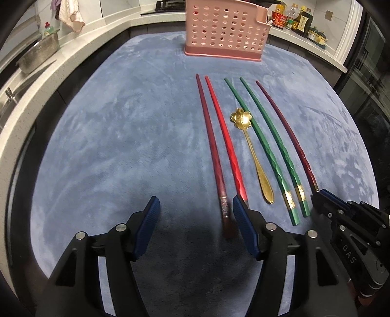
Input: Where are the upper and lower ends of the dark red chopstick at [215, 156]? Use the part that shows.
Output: [197, 74] and [229, 238]
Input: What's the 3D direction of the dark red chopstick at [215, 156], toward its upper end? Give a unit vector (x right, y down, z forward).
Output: (-0.11, -0.89, 0.44)
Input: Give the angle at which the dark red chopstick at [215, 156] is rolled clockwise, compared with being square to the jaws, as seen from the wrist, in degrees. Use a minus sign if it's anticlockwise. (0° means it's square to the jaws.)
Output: -9
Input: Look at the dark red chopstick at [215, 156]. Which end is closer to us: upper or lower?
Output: The lower end.
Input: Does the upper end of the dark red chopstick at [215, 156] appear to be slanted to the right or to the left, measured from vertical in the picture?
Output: To the left.
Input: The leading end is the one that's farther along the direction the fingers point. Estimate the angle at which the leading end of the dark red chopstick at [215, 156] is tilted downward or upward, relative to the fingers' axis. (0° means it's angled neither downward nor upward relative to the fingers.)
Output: 48 deg upward.
